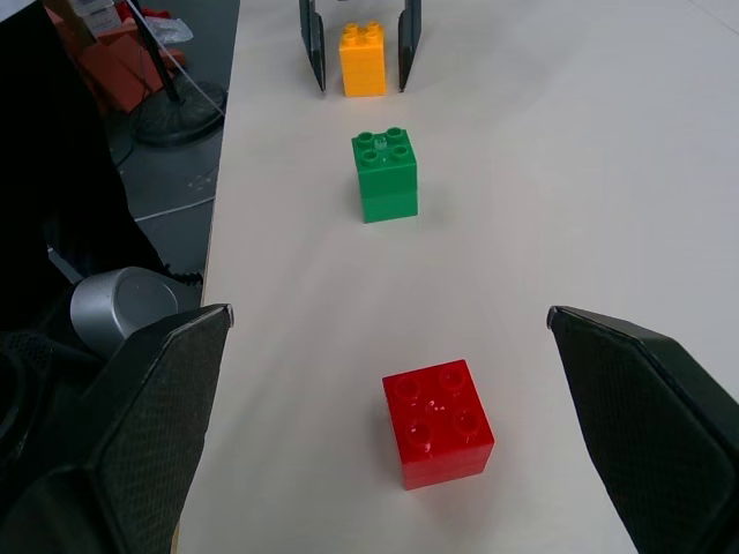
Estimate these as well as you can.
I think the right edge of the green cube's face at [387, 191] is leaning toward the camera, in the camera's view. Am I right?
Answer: Nope
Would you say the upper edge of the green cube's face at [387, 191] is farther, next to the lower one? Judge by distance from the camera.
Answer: Nope
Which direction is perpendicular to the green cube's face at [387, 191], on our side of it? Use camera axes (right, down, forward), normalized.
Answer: x=0.13, y=0.76, z=-0.64
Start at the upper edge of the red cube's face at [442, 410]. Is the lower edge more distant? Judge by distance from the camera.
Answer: Nope
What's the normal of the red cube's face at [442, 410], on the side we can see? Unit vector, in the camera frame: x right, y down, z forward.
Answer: x=-0.14, y=-0.57, z=-0.81
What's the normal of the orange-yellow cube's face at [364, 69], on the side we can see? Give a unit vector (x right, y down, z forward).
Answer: x=-0.06, y=0.81, z=-0.59
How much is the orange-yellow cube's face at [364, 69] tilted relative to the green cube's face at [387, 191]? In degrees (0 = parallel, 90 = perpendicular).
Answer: 12 degrees
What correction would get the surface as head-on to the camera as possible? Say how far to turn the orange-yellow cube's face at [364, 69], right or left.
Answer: Turn it 4 degrees right
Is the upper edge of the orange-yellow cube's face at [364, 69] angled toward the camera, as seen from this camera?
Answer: Yep
